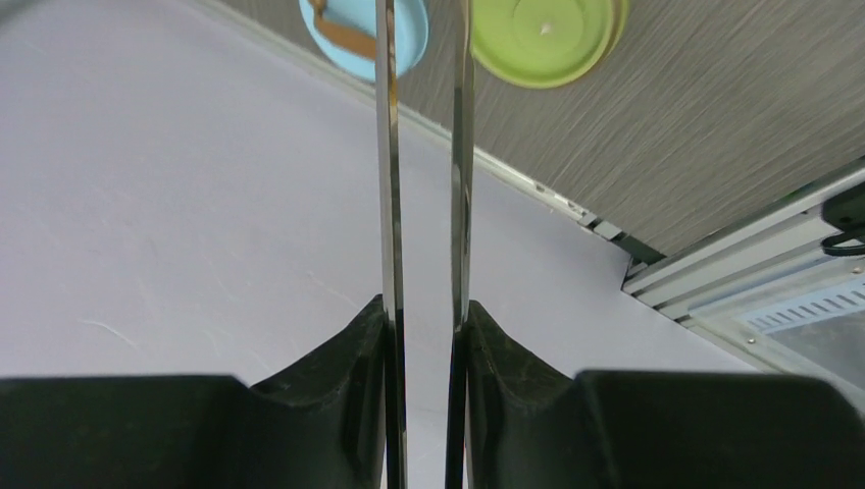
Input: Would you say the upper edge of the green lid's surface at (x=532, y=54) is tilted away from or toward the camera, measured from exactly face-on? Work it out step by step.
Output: Normal (right, down, forward): (-0.46, 0.77, -0.43)
Result: Toward the camera.
